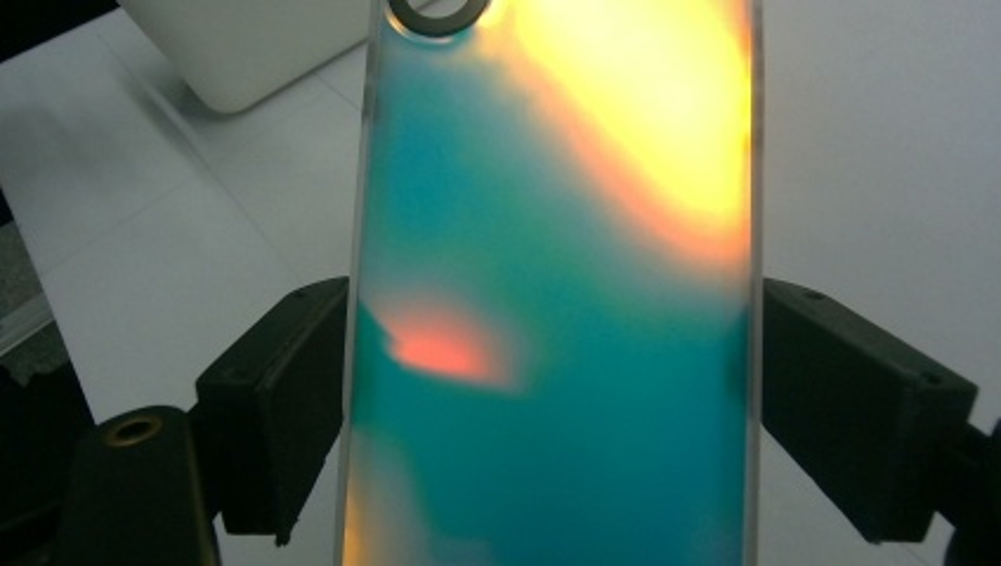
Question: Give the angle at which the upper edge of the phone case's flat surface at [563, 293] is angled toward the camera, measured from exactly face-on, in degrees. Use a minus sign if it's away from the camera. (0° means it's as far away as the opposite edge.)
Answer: -3

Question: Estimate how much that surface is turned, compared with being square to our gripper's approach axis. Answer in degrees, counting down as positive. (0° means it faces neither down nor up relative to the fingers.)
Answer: -22

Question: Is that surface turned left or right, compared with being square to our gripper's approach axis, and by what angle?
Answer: left by 1 degree

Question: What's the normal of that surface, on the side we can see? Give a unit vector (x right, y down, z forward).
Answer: (-0.01, -0.07, -1.00)

